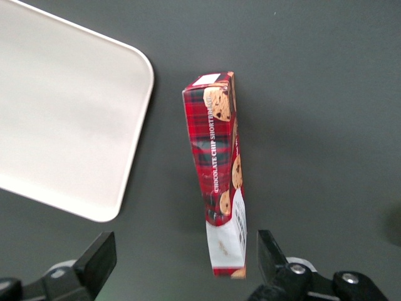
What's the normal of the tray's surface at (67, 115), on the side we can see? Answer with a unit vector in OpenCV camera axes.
[-0.10, 0.39, -0.92]

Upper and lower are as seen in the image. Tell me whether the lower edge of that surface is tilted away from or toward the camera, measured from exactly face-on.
away from the camera

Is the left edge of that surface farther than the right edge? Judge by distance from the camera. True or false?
true

